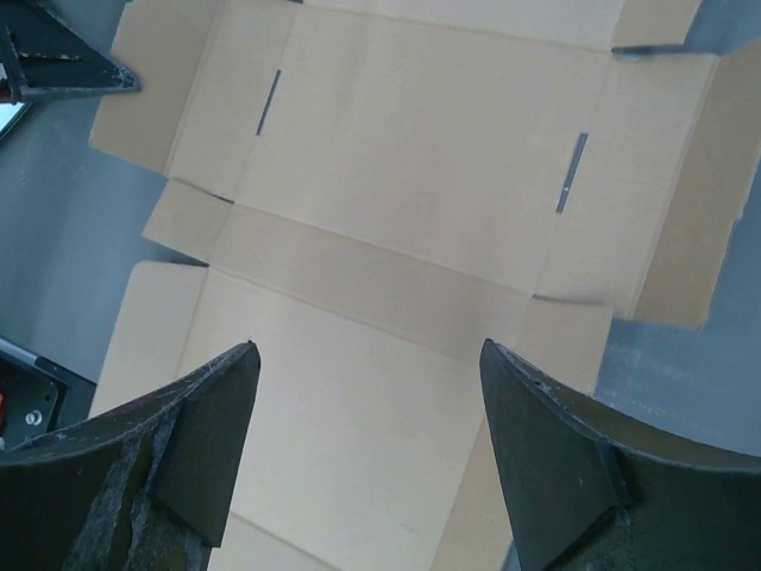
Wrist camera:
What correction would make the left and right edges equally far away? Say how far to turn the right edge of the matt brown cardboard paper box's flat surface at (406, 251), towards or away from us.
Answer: turn it away from us by 13°
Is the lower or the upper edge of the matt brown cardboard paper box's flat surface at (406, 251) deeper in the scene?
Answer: upper
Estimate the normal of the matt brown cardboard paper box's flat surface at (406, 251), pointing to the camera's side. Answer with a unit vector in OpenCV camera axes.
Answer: x=-0.27, y=-0.10, z=-0.96
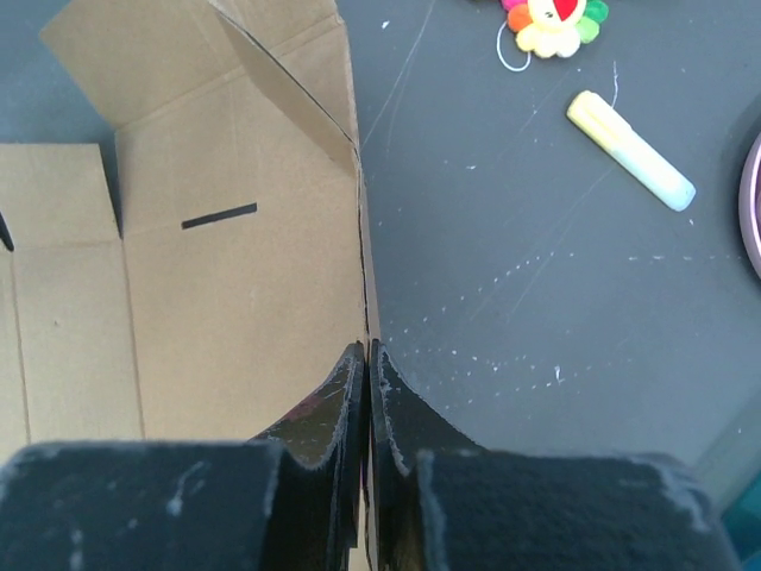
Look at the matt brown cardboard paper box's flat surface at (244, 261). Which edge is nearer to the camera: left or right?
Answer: right
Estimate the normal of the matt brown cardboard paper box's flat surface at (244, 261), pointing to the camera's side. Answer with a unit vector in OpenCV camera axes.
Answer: x=-0.53, y=0.02, z=-0.85
